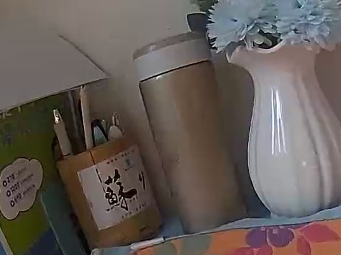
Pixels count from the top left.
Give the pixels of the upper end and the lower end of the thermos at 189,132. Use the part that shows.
169,37 and 215,227
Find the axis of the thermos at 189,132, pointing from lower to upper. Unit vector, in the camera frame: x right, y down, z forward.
[-0.28, -0.95, -0.15]
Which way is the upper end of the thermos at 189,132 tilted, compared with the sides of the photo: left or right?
left
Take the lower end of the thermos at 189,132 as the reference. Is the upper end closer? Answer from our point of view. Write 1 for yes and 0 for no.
1
